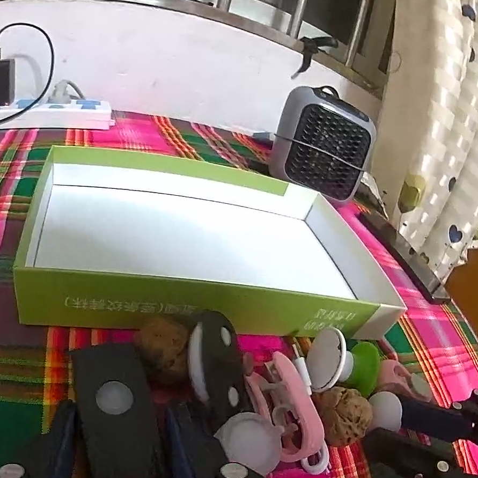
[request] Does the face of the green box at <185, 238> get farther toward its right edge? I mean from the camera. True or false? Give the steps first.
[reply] Normal (right, down, forward): [0.37, -0.79, -0.50]
Result: true
